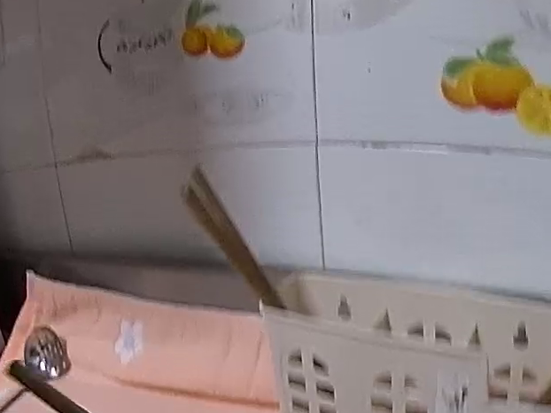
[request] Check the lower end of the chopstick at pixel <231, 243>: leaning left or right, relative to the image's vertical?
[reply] Right.
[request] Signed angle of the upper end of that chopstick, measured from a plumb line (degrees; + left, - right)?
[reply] 27
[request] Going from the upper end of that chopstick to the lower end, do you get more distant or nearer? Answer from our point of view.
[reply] More distant.
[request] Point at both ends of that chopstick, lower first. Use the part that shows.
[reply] <280, 310> and <183, 176>
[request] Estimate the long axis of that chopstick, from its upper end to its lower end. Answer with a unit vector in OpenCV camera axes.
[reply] (0.53, 0.80, 0.29)
